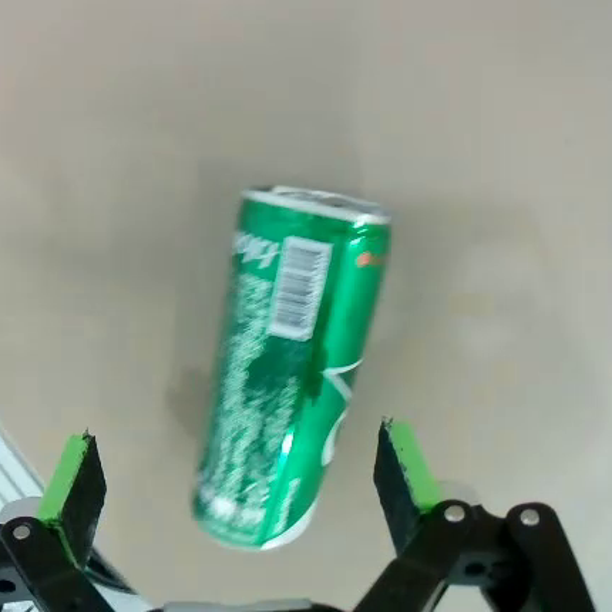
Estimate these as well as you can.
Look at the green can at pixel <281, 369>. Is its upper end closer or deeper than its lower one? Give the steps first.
Ends: upper <312, 189>; lower <244, 548>
Axis, lower to upper (right, down, forward): (0.17, -0.95, -0.27)
Result: Closer
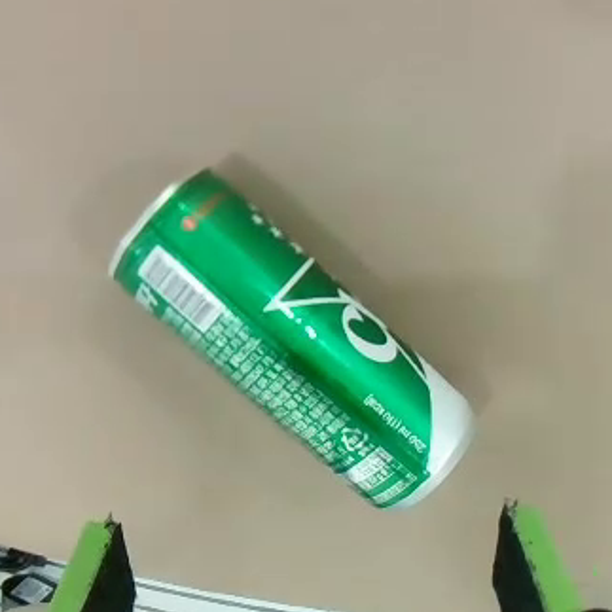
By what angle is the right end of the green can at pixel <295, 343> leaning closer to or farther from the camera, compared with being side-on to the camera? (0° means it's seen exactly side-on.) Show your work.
Ends: right <442, 480>; left <149, 205>
Axis, left to right (right, down, forward): (0.73, 0.69, 0.01)
Result: Farther from the camera by 3 degrees
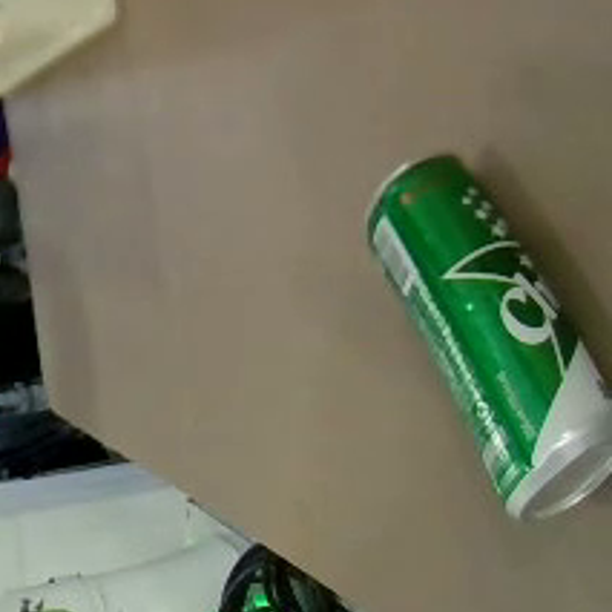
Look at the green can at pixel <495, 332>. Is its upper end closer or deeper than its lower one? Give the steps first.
Ends: upper <397, 171>; lower <581, 501>
Axis, lower to upper (right, down, forward): (-0.40, -0.74, 0.54)
Result: Deeper
